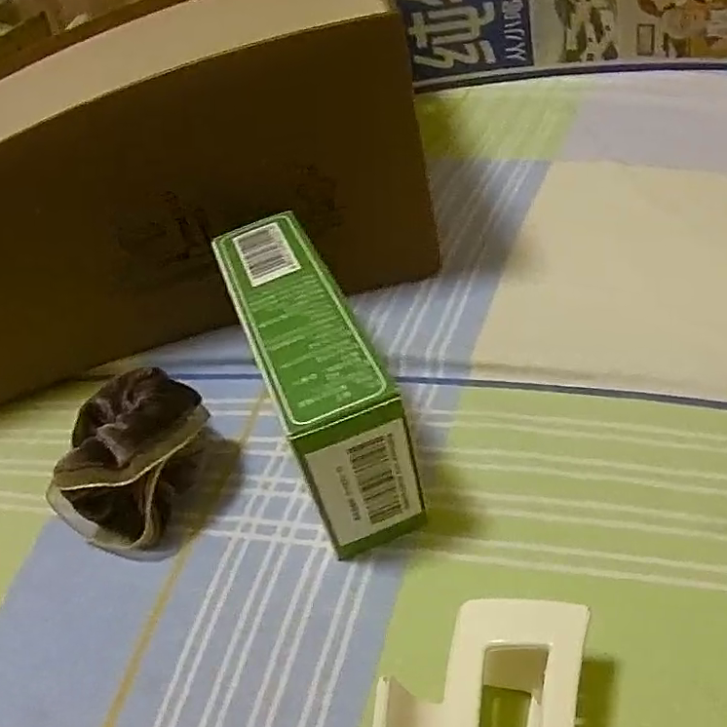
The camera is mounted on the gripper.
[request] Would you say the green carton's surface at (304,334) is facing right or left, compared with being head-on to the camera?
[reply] Left
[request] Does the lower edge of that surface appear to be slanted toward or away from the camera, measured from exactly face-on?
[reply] Toward the camera
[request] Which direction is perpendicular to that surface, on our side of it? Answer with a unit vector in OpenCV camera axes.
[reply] x=-0.19, y=-0.74, z=-0.65
